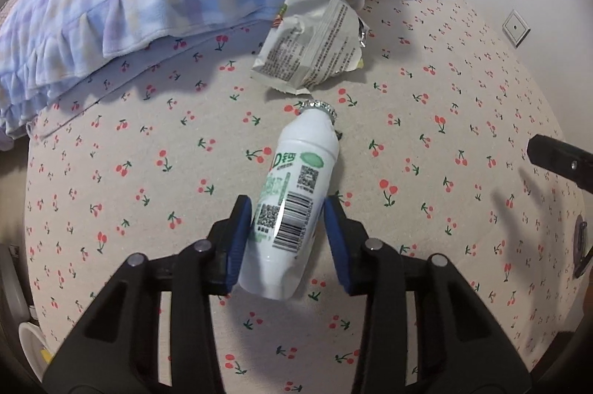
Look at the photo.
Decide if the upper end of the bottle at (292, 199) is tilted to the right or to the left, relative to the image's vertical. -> Right.
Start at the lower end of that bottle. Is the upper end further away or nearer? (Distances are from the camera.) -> Further away.
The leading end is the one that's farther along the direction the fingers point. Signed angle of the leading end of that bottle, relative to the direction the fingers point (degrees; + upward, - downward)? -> 50
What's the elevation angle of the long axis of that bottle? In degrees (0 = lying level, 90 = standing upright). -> 1 degree.
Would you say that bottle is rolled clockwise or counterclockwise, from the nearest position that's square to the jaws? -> CW.
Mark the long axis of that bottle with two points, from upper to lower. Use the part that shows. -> (317, 100) and (264, 297)
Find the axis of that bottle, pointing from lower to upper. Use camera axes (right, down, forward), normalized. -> x=0.25, y=-0.95, z=0.21
